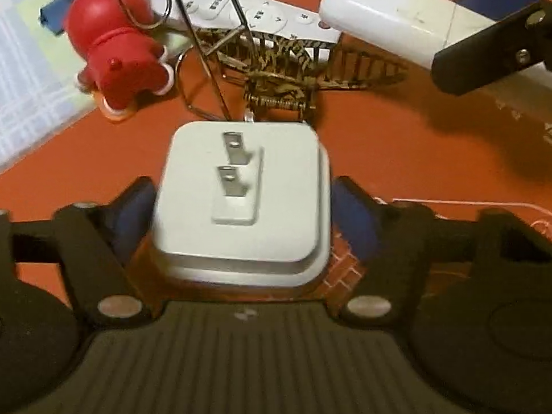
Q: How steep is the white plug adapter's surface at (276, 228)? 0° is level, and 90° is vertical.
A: 2 degrees
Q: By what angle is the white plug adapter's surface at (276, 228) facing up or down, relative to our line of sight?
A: 25 degrees up
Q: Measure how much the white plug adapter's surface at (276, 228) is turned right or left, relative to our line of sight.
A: 1 degree left
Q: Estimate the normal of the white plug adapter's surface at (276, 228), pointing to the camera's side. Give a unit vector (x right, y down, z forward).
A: (-0.02, -0.47, -0.88)
